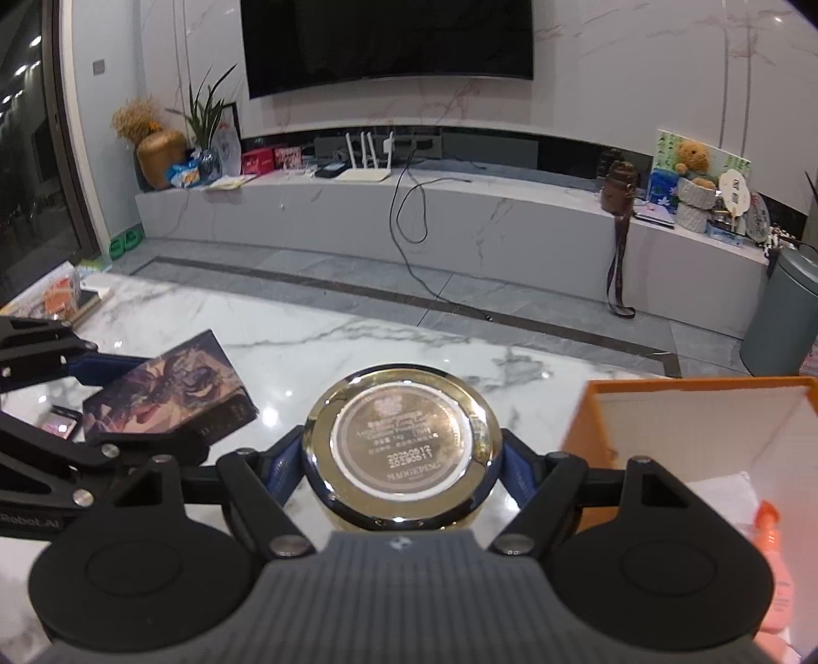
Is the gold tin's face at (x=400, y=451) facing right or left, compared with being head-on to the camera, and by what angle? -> 1 deg left
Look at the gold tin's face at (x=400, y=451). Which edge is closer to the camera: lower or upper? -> The lower edge
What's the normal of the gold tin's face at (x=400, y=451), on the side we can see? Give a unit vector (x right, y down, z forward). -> (0.00, -0.69, -0.72)
